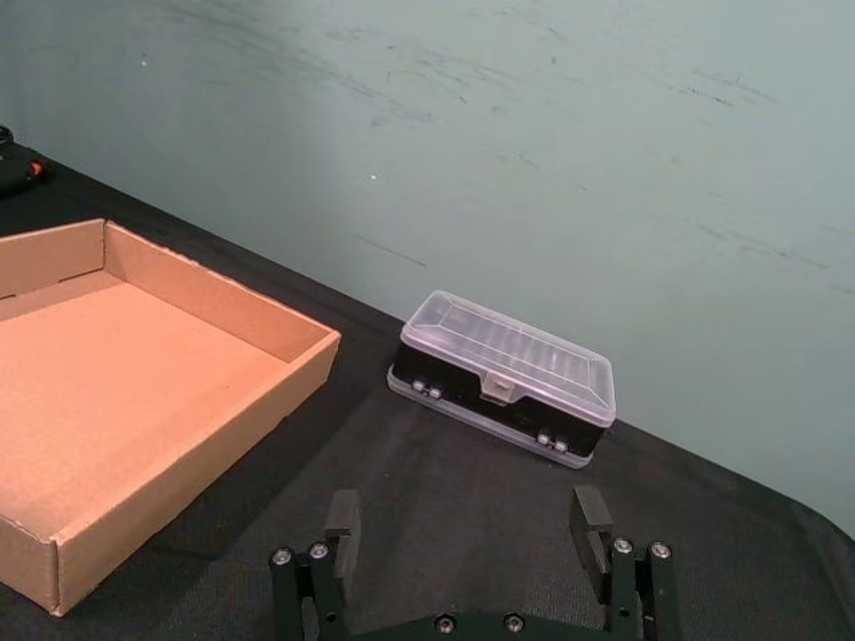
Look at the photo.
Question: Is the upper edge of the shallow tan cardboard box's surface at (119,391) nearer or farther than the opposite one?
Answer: Farther.

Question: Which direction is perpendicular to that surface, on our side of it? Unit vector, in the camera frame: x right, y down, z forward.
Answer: x=0.31, y=-0.85, z=-0.43

